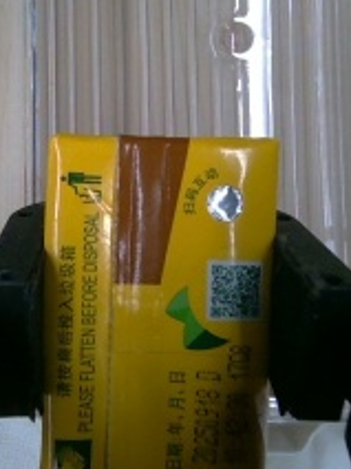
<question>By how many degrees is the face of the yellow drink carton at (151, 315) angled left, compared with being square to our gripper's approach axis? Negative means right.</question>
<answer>0</answer>
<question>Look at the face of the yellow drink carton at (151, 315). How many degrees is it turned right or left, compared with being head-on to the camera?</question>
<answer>right by 6°</answer>
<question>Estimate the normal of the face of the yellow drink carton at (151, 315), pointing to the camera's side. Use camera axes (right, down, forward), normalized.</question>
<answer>x=0.15, y=0.04, z=-0.99</answer>
